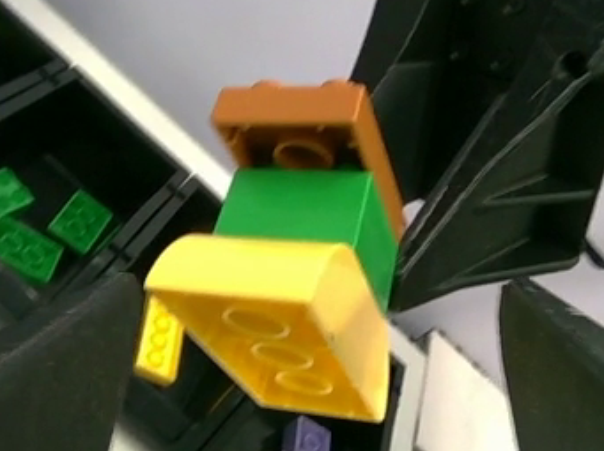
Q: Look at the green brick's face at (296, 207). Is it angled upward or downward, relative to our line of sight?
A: Up.
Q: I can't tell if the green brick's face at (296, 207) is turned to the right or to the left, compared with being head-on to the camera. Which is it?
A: Left.
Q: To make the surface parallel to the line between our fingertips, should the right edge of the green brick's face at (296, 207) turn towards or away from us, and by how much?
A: Turn it 15 degrees away from us.
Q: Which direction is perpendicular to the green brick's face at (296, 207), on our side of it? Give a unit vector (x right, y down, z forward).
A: x=-0.30, y=-0.49, z=-0.82
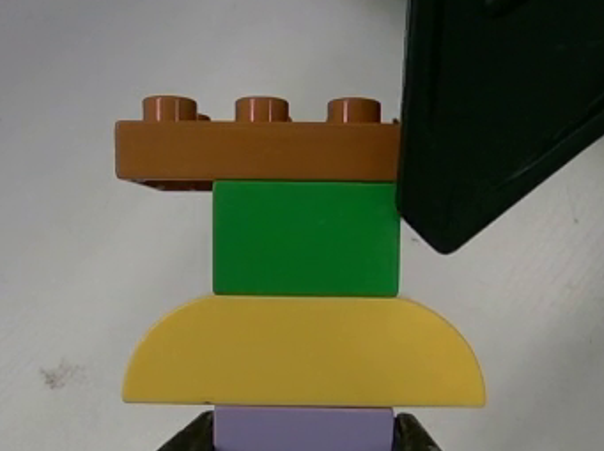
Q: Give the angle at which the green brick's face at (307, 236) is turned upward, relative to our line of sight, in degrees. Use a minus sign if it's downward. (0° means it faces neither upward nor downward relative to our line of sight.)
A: 5
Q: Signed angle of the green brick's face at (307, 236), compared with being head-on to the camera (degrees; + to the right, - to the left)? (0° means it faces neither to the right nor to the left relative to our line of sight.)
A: -2
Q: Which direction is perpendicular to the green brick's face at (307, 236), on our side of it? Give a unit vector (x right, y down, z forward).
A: x=-0.04, y=-0.10, z=-0.99
